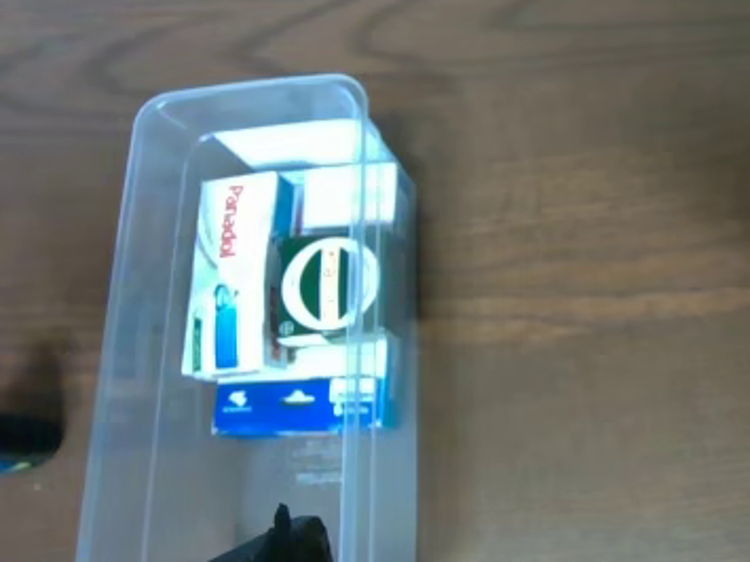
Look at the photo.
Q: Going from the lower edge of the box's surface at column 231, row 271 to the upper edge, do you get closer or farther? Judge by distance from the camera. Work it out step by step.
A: Normal (right, down, forward): [-0.43, -0.31, -0.85]
Result: farther
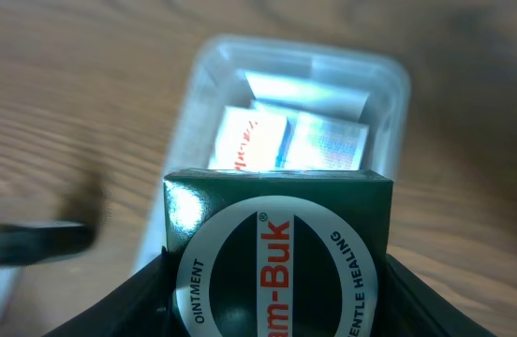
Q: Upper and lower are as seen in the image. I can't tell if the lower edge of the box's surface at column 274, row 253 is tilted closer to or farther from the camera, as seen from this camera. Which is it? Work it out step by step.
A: Normal (right, down, forward): [-0.08, 0.08, -0.99]
Result: farther
